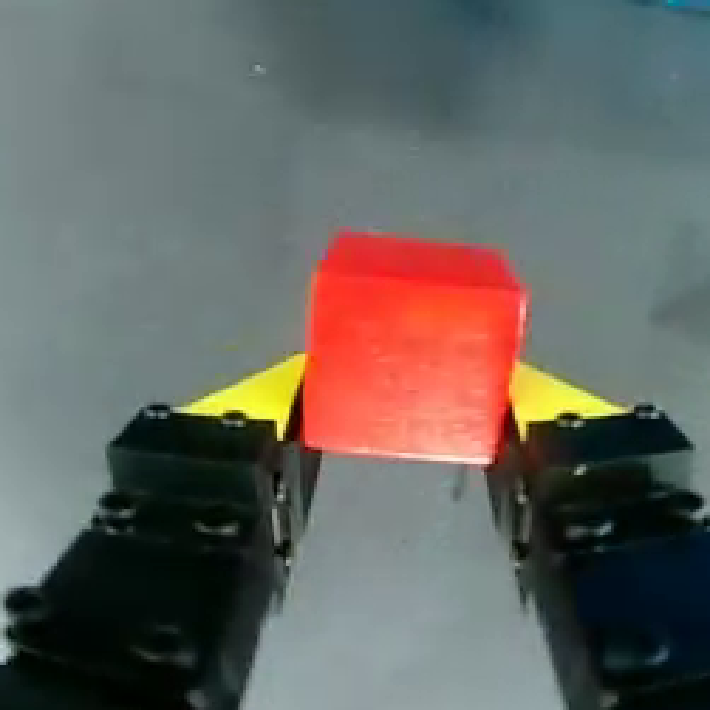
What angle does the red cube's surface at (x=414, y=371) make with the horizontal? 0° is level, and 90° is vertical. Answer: 2°
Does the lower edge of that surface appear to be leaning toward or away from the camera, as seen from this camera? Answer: away
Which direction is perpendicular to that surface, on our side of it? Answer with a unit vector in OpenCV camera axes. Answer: x=-0.09, y=0.36, z=-0.93
